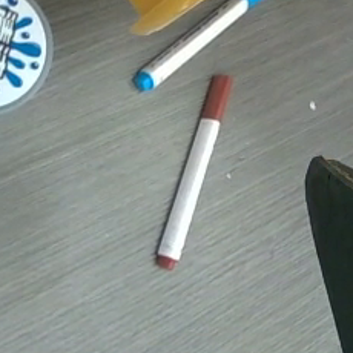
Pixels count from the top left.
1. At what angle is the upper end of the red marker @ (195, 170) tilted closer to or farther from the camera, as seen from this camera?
Farther from the camera by 11°
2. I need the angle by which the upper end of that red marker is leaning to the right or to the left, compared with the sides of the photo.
To the right by 17°
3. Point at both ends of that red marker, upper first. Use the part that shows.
(225, 75) and (164, 268)
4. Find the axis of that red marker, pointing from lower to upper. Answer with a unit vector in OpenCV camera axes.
[0.30, -0.94, 0.16]
